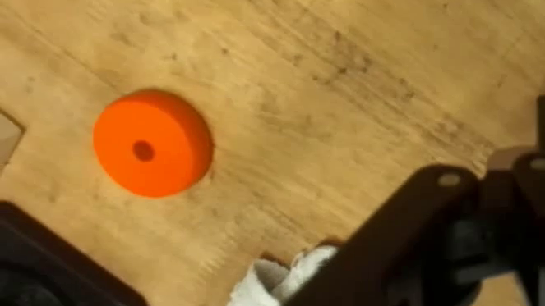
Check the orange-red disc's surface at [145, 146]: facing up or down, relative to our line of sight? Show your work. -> Normal (right, down, forward): [-0.43, 0.41, -0.80]
Result: Down
